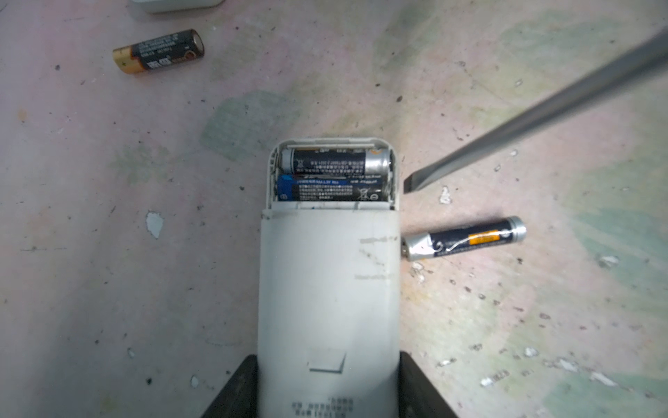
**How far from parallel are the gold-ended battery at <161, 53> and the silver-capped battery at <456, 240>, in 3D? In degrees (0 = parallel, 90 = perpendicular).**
3°

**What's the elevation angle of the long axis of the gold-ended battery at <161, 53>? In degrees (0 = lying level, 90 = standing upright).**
1°

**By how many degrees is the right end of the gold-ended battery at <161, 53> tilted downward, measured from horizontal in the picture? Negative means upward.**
-15

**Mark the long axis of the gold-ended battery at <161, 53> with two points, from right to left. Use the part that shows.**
<202, 41> and <116, 65>

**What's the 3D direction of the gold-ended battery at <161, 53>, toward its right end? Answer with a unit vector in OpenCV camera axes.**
[0.99, -0.16, -0.07]

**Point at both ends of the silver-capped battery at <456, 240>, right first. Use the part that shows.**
<526, 227> and <401, 251>

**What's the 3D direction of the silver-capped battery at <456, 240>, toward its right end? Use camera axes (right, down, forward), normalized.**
[0.97, -0.21, -0.07]

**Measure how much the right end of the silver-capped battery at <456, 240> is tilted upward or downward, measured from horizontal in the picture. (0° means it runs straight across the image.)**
Upward by 11°

